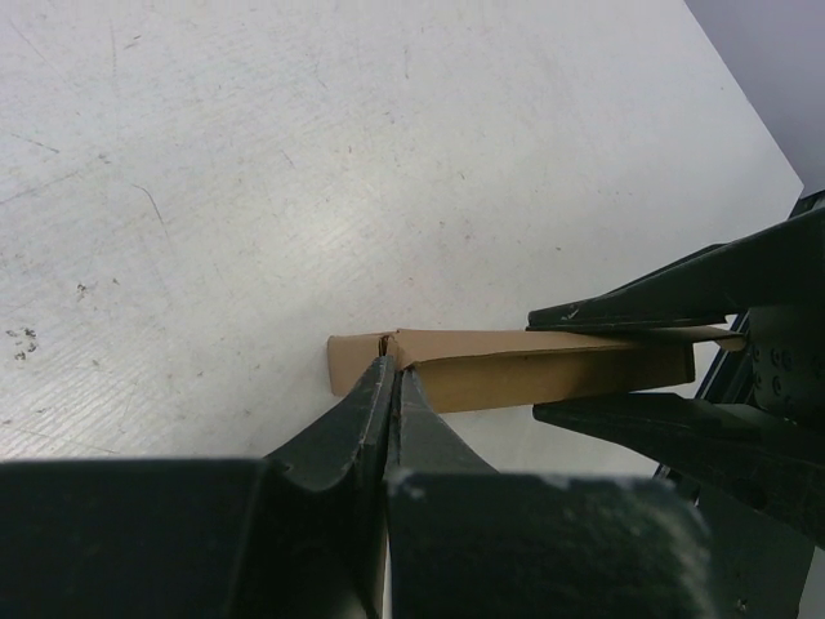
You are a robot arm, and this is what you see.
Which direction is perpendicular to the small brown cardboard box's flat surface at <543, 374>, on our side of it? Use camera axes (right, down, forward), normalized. (0.27, 0.21, -0.94)
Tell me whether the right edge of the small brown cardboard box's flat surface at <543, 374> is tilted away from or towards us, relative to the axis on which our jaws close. away
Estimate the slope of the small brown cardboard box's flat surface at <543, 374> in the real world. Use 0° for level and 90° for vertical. 30°
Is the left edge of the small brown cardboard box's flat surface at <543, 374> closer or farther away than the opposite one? closer
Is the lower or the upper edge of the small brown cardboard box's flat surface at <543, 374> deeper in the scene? lower
